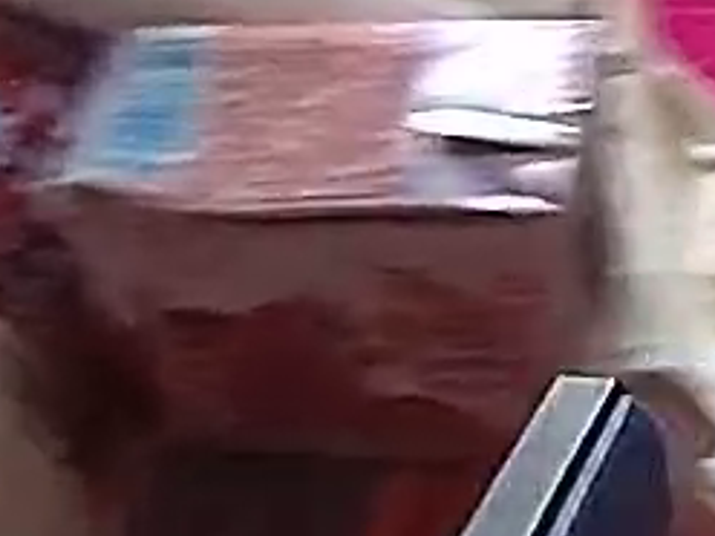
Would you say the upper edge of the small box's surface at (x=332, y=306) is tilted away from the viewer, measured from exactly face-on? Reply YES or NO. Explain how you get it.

Normal (right, down, forward): x=-0.23, y=0.71, z=-0.67
Result: NO

